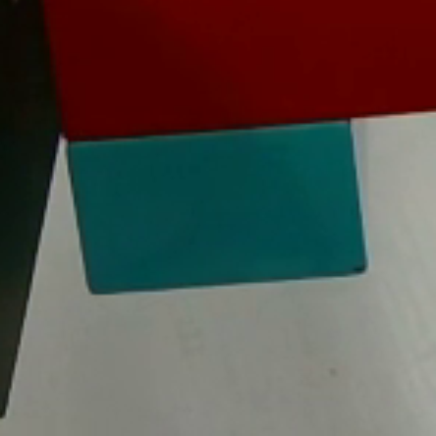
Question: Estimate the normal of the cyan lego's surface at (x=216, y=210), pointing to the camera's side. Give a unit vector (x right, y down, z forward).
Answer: [-0.06, 0.57, -0.82]

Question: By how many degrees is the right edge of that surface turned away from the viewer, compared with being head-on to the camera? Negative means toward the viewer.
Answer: -4

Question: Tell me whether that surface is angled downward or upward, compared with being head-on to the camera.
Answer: down

